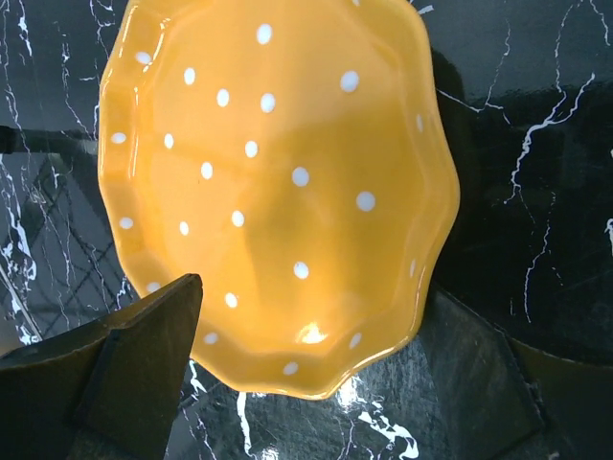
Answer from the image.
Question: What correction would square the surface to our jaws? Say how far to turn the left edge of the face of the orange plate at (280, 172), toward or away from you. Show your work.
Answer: Normal (right, down, forward): x=-0.51, y=0.15, z=-0.85
Line between the fingertips: x=1.00, y=-0.01, z=-0.01
Result: Turn it 30 deg toward me.

